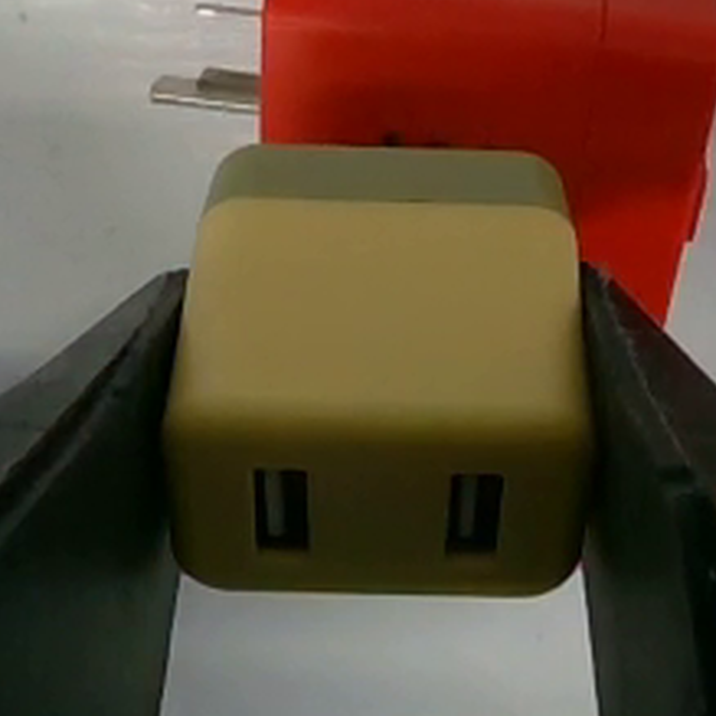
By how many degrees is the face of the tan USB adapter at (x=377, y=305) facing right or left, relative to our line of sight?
3 degrees right
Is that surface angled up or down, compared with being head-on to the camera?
up
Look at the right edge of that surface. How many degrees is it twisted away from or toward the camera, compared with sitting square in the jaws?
4 degrees away
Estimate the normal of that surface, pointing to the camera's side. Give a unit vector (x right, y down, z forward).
(0.02, -0.66, -0.75)
